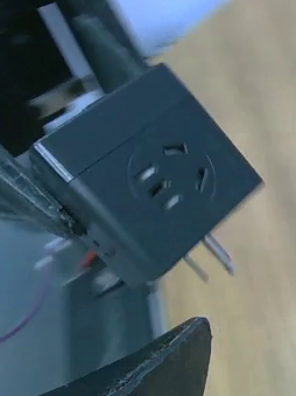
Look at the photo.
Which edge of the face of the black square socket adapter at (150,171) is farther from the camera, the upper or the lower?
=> The upper edge
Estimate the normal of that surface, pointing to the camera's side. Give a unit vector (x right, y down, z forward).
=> x=0.11, y=-0.25, z=-0.96
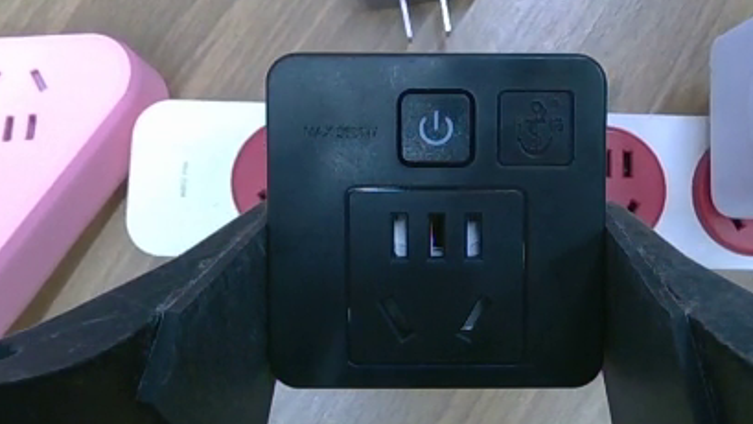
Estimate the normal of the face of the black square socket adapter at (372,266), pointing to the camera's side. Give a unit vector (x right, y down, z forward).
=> x=-0.10, y=0.05, z=-0.99
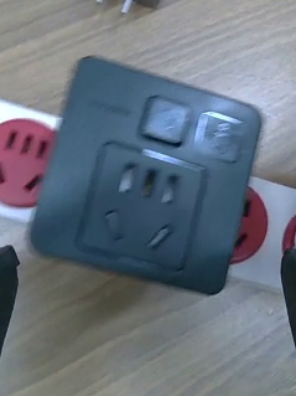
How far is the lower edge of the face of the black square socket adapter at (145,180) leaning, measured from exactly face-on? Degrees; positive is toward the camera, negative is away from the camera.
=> 5
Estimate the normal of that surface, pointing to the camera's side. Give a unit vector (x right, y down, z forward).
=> x=0.10, y=-0.05, z=-0.99
